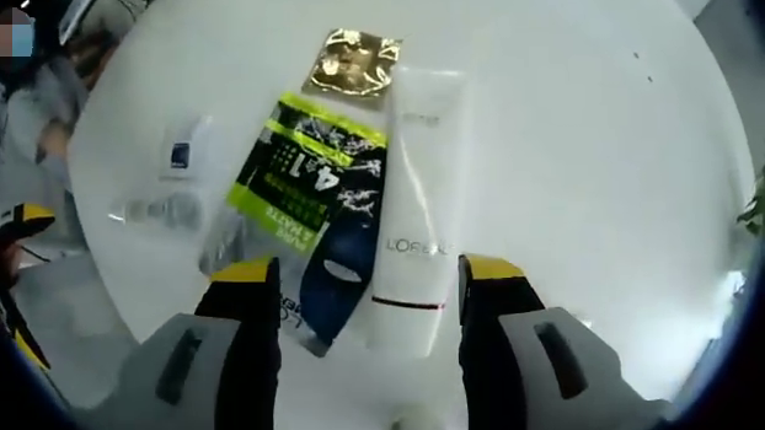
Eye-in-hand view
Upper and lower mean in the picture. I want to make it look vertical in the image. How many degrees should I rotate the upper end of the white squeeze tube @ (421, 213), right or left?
turn it left by 6 deg
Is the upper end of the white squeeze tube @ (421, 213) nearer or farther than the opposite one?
farther
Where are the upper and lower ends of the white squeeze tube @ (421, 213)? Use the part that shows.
(430, 68) and (398, 355)
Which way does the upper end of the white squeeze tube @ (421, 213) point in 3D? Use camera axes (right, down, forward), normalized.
(0.15, -0.96, 0.23)
